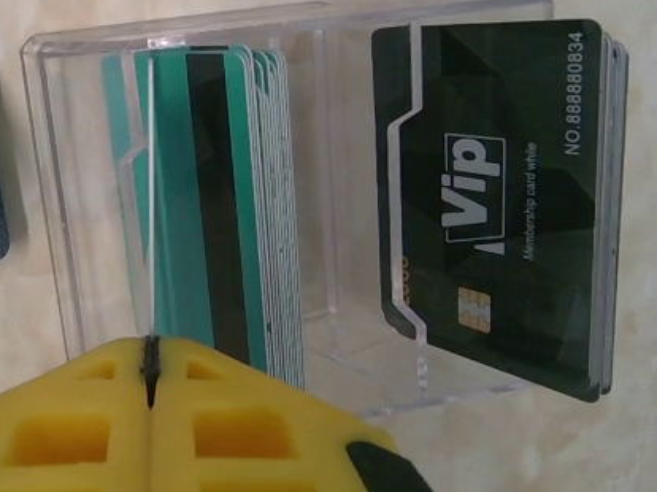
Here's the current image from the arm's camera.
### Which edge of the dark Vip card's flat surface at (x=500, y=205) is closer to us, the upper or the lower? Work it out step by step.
Normal (right, down, forward): (-0.57, 0.31, -0.76)
Result: the upper edge

